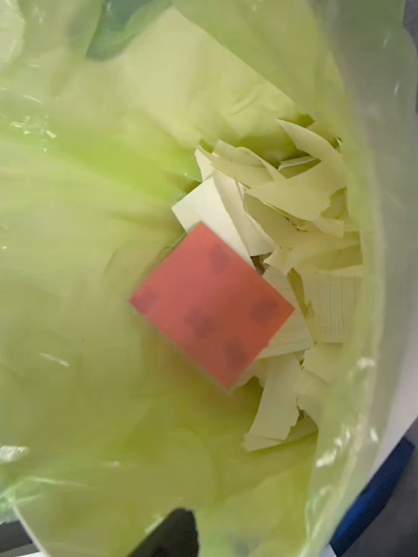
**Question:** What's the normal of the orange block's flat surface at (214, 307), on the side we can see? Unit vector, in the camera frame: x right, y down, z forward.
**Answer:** x=-0.14, y=-0.11, z=-0.98

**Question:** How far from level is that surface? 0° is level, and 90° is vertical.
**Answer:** 40 degrees

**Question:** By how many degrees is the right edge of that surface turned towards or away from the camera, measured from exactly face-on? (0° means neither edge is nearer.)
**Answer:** towards by 7 degrees

